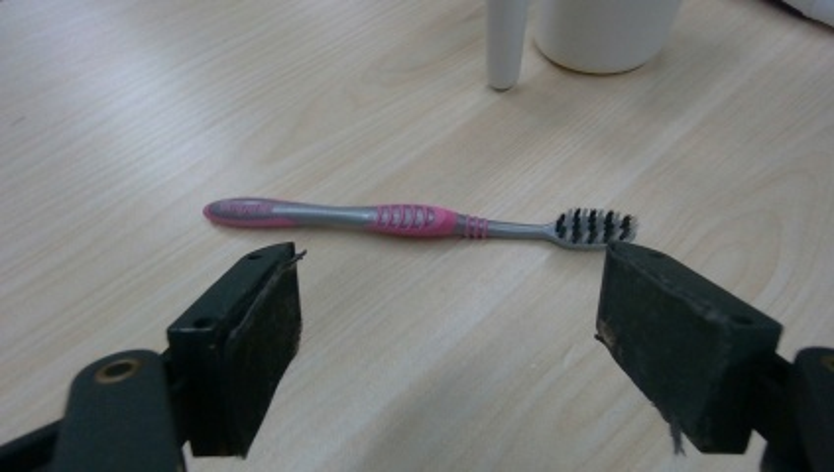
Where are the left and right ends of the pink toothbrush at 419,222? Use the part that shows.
203,207 and 635,237
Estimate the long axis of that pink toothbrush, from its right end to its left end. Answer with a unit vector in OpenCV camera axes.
[-0.99, -0.07, 0.13]
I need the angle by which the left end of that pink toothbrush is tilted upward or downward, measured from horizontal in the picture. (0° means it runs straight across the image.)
4° upward
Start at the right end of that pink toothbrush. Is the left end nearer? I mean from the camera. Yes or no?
no
